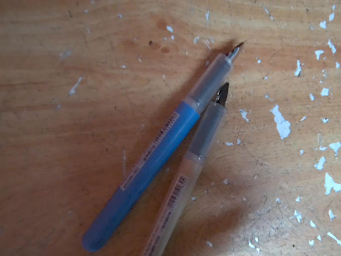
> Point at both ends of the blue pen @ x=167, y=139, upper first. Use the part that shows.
x=239, y=39 and x=88, y=250
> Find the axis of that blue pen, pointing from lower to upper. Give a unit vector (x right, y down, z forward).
[0.61, -0.79, 0.04]
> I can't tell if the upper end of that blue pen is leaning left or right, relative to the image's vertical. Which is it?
Right
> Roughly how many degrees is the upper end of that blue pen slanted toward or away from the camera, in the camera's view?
0 deg
